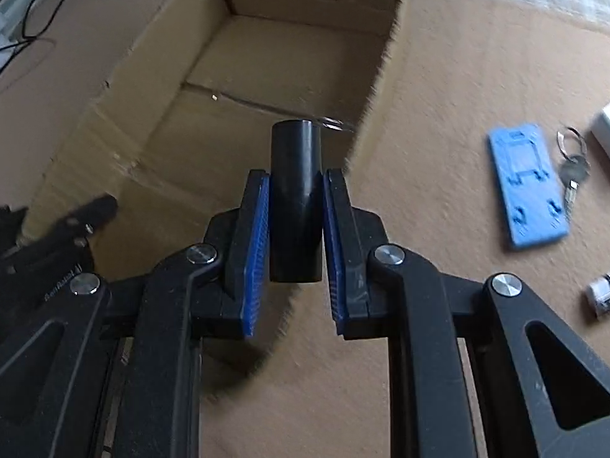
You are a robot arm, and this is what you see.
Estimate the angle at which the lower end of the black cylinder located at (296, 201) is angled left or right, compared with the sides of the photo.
1 degree left
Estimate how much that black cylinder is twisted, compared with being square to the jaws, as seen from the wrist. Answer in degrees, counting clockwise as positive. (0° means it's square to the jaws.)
2
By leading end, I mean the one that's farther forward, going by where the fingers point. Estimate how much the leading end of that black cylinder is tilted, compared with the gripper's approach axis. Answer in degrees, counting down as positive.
-55
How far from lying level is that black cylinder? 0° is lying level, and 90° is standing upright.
17 degrees
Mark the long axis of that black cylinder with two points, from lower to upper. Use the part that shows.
(294, 283) and (298, 119)
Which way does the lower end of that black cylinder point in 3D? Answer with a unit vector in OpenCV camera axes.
[-0.02, 1.00, 0.04]
